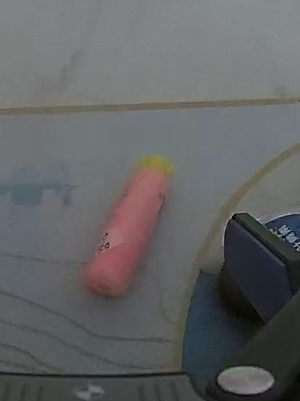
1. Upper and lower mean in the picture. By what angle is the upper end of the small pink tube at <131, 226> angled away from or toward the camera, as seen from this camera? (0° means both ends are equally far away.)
away from the camera by 26 degrees
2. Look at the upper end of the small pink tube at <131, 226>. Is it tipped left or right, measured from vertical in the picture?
right
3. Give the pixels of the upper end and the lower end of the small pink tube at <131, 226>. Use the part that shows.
<161, 156> and <100, 295>
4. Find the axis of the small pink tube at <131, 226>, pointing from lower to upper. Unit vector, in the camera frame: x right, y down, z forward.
x=0.33, y=-0.81, z=0.48
